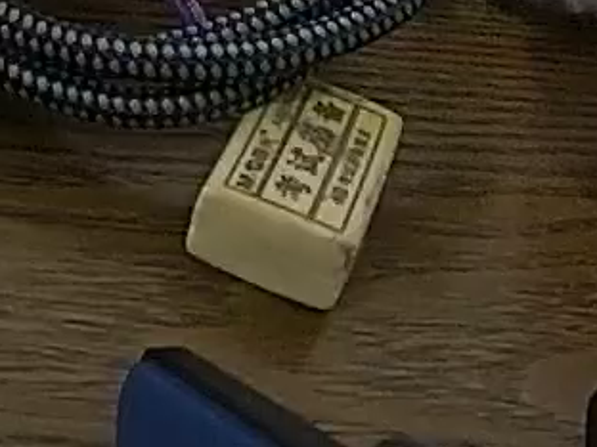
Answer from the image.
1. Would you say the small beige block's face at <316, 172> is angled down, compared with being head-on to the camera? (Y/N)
N
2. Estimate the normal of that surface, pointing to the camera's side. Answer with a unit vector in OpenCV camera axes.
(0.26, -0.70, -0.67)
